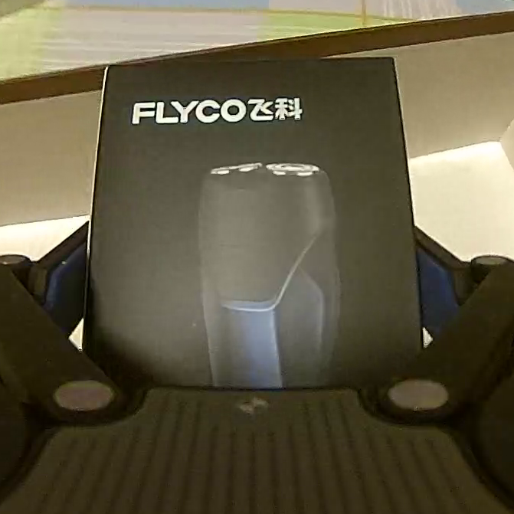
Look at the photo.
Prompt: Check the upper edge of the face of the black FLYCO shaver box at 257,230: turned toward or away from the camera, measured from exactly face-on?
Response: Away

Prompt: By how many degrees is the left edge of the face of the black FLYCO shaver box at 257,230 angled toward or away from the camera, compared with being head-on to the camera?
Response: 2 degrees away

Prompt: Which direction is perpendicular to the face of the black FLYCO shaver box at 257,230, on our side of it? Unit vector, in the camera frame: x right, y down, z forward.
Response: x=-0.04, y=-0.19, z=-0.98

